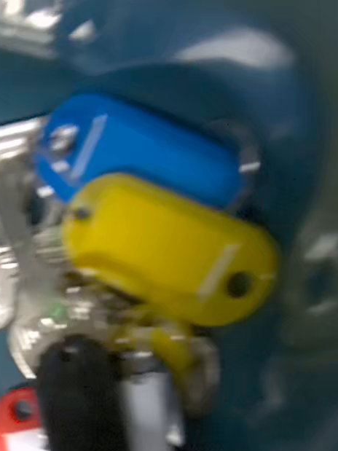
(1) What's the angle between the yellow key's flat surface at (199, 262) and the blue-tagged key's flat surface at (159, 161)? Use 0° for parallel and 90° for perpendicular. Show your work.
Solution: Normal (right, down, forward): [0.02, 0.12, -0.99]
Other normal: [0.09, 0.15, -0.98]
Result: 5°.
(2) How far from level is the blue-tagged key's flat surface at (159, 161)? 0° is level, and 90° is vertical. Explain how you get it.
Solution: Normal (right, down, forward): [0.09, 0.15, -0.98]
Up: [-0.01, -0.02, -1.00]
Result: 12°.
